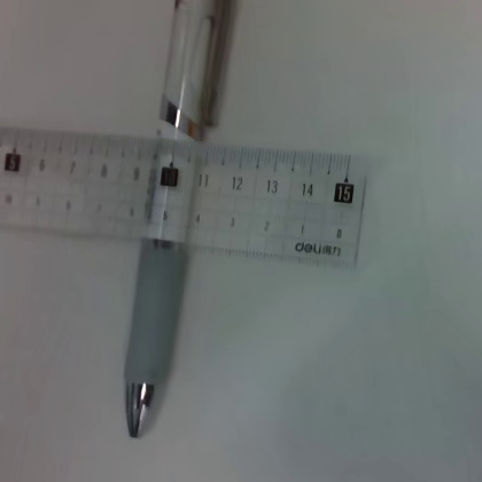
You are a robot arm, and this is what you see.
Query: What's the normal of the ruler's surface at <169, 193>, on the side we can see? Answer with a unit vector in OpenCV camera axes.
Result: (-0.42, -0.09, -0.91)
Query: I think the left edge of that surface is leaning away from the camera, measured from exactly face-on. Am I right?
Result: Yes.
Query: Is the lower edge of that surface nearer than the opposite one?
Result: Yes.
